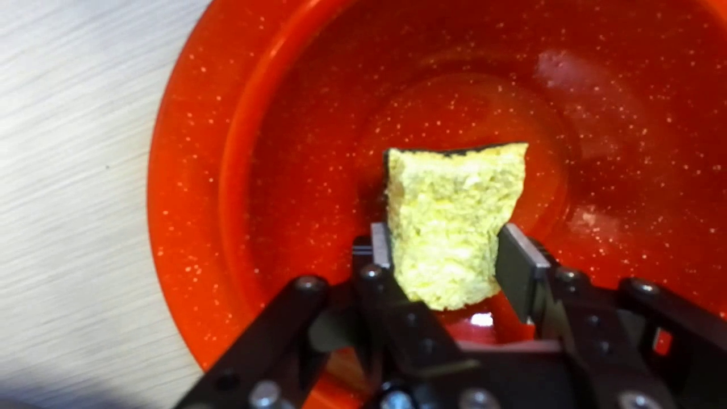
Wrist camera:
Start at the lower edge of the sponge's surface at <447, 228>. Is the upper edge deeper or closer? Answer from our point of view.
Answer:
Closer.
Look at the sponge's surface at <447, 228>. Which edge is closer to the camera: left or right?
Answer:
Left.
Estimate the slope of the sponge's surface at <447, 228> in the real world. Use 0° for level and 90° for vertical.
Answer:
11 degrees.
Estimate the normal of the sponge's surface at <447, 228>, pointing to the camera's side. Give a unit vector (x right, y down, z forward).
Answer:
[0.13, 0.32, -0.94]
